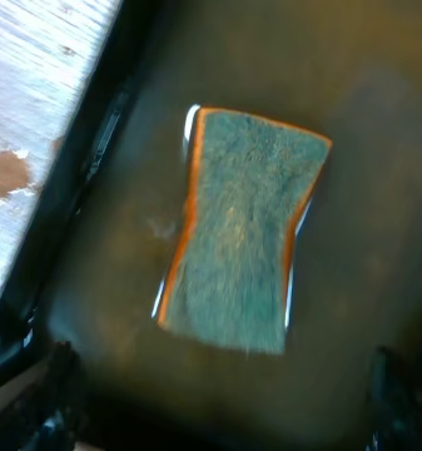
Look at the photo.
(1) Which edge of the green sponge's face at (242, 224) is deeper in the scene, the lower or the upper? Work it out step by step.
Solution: Normal (right, down, forward): (-0.10, 0.20, -0.97)
Result: The lower edge
